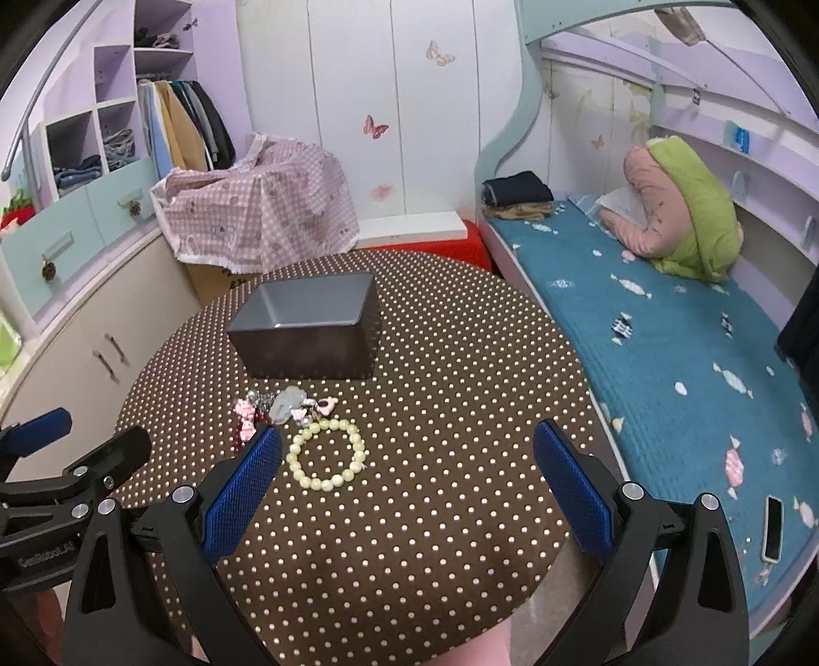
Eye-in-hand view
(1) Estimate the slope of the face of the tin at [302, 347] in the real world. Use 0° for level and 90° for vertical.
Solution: 90°
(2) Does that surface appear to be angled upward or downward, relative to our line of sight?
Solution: down
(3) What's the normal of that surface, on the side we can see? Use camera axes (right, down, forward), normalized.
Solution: [-0.05, 0.63, -0.77]
